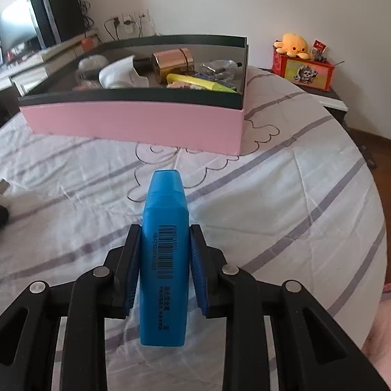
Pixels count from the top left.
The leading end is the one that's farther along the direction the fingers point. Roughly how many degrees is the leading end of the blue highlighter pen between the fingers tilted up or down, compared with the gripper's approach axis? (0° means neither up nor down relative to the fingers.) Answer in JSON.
{"direction": "up", "degrees": 47}
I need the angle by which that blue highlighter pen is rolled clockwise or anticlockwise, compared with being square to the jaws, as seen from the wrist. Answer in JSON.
{"direction": "clockwise", "degrees": 1}
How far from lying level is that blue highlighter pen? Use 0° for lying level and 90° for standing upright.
14 deg
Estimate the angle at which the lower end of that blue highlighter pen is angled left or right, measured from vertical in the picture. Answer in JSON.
{"direction": "left", "degrees": 1}
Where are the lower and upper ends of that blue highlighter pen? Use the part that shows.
x=163, y=346 and x=165, y=169
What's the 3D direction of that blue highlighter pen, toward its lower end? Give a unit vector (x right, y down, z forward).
[0.05, 0.92, -0.39]
